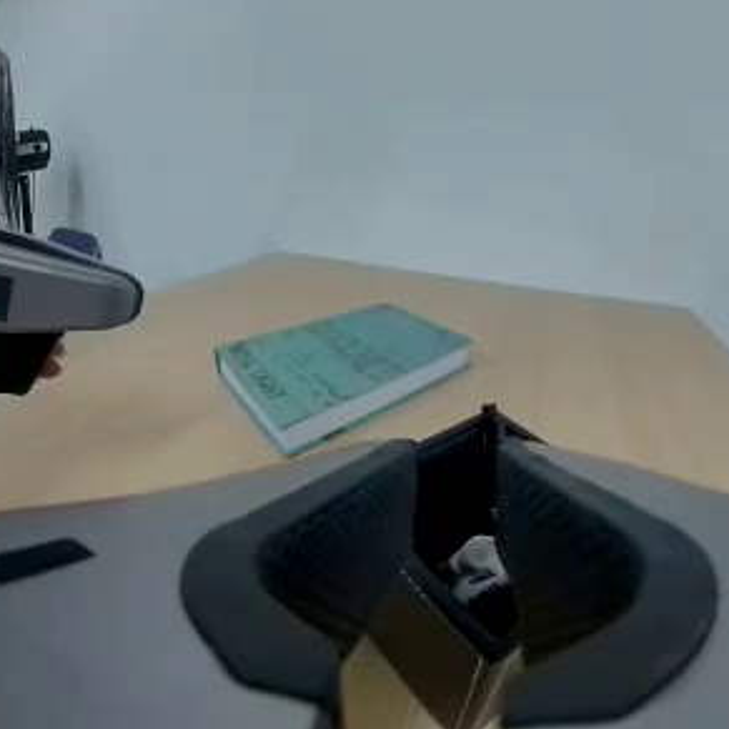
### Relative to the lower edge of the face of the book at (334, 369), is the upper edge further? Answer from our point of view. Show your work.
Normal (right, down, forward): x=-0.01, y=-0.86, z=-0.51
Result: Yep.

